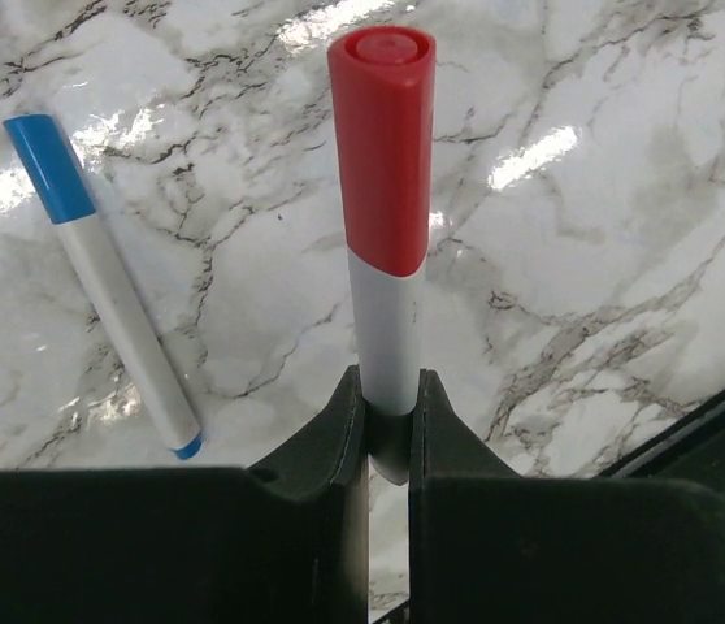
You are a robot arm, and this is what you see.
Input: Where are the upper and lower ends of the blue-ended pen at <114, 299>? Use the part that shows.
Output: <20, 116> and <193, 455>
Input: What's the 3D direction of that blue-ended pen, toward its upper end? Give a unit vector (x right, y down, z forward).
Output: [-0.27, -0.90, -0.35]
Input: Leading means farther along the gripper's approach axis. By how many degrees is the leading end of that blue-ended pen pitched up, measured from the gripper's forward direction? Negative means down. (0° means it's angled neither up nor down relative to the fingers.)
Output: 64
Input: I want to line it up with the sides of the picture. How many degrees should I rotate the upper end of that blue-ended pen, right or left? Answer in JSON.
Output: {"turn": "right", "degrees": 27}
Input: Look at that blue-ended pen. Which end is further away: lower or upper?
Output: the lower end
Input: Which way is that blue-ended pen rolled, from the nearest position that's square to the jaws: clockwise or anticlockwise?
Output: anticlockwise
